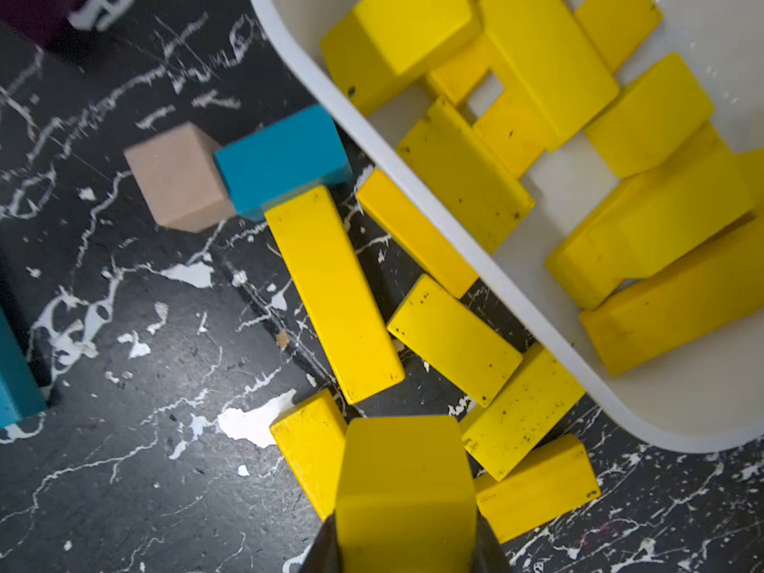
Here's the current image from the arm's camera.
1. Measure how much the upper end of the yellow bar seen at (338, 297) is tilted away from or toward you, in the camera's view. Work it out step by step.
Ends: upper (298, 196); lower (376, 394)
Axis, lower to upper (right, down, forward): [-0.37, -0.93, -0.04]
Result: 1° toward
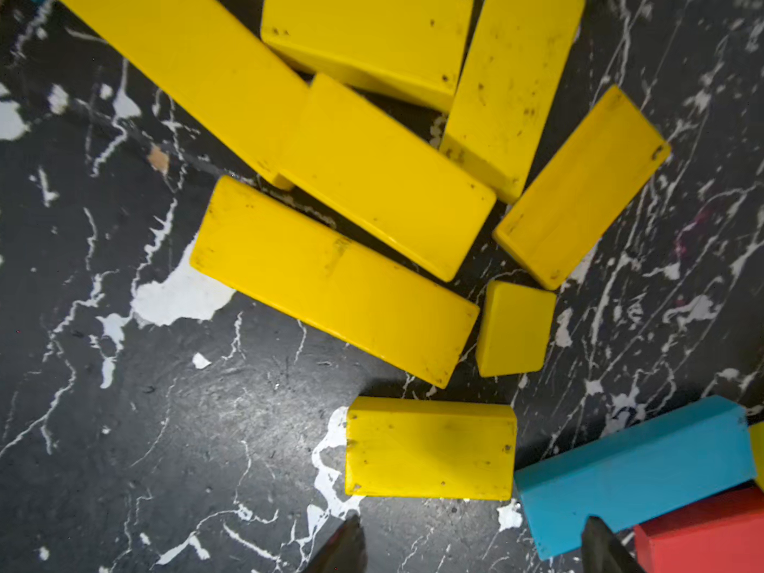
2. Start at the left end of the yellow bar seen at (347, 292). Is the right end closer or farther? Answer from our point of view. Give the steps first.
Ends: right (462, 351); left (199, 218)
Axis, left to right (right, down, forward): [0.89, 0.43, -0.14]
Result: closer
